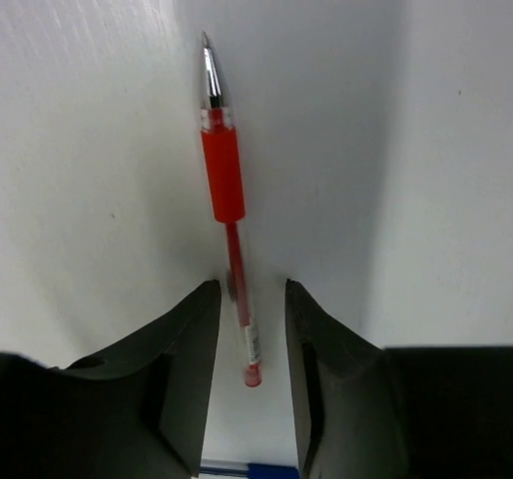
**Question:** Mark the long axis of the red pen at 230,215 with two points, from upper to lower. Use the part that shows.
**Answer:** 204,33 and 254,386

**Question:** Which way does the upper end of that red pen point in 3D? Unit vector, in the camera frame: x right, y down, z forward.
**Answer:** (-0.08, -0.83, -0.56)

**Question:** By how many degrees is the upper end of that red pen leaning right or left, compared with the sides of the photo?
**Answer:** left by 8°

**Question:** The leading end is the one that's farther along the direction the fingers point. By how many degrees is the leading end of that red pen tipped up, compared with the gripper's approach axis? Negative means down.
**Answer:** 74

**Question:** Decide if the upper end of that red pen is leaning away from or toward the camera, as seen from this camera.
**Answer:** toward

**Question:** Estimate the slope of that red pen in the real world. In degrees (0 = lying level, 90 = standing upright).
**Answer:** 2°

